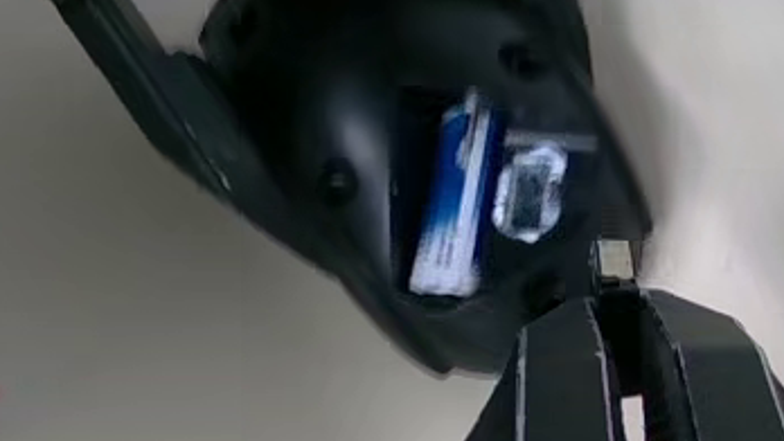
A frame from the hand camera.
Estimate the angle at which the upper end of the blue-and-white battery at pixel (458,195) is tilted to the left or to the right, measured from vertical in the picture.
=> 11 deg right.
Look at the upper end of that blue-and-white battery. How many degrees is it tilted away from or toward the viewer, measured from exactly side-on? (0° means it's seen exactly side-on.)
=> 7 deg away.
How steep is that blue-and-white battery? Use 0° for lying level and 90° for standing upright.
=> 12 deg.
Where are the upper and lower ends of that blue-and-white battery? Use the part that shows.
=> (478,92) and (438,298)
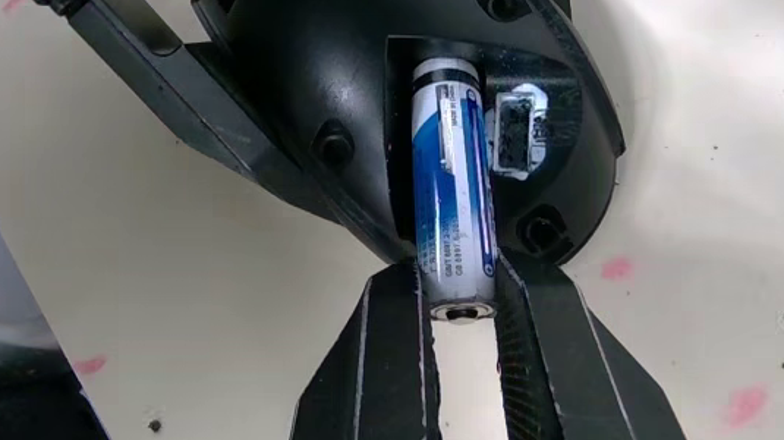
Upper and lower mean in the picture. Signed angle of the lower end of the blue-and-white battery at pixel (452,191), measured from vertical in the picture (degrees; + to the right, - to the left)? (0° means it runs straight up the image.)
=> 2
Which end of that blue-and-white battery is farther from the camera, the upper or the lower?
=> Upper.
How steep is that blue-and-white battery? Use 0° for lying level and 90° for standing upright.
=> 16 deg.
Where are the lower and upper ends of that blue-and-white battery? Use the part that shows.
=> (457,322) and (448,57)
